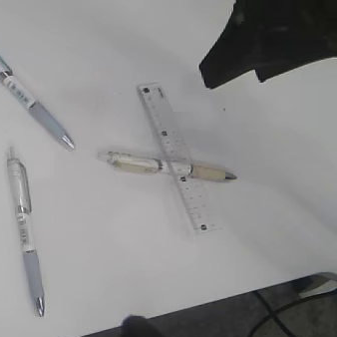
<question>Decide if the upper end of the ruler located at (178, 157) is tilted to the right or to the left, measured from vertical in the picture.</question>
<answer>To the left.</answer>
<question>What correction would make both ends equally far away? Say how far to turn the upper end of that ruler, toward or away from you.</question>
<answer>Turn it 7 degrees toward me.</answer>
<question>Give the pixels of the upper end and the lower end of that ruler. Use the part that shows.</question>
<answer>(148, 81) and (208, 232)</answer>
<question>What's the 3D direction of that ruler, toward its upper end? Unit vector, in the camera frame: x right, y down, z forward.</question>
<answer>[-0.36, -0.92, 0.11]</answer>
